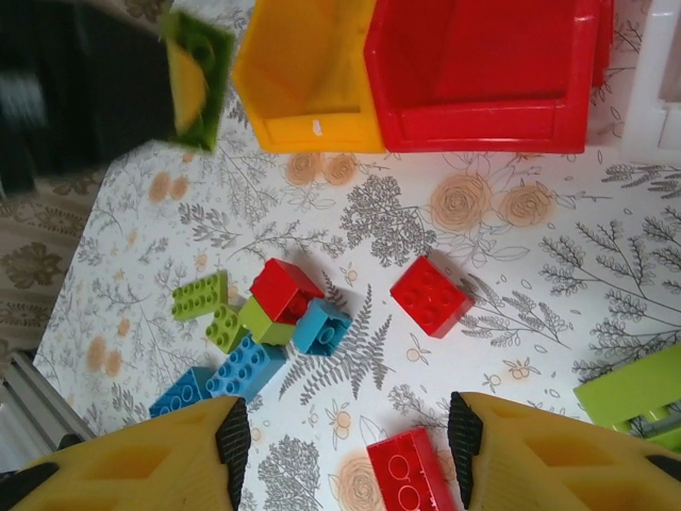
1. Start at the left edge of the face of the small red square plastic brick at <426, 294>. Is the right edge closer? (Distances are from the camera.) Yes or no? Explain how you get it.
Normal (right, down, forward): x=-0.61, y=-0.30, z=-0.73
Result: yes
